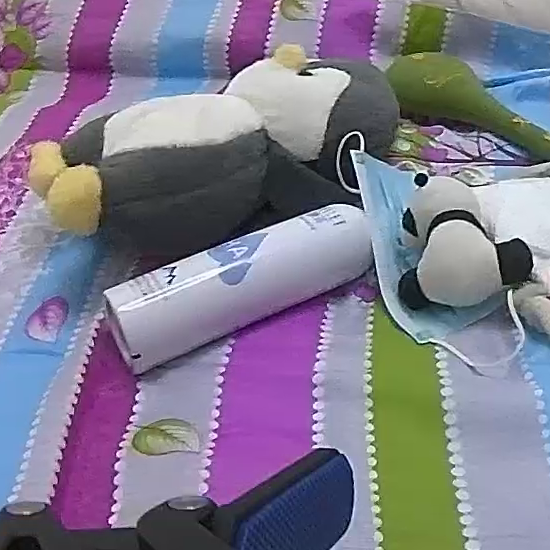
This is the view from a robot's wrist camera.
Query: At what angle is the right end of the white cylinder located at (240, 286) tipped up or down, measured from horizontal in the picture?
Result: up by 23°
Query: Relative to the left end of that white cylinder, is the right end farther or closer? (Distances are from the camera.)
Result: farther
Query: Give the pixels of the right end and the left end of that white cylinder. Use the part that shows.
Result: (370, 232) and (113, 342)
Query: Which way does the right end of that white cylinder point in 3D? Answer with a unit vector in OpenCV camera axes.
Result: [0.86, -0.35, 0.38]
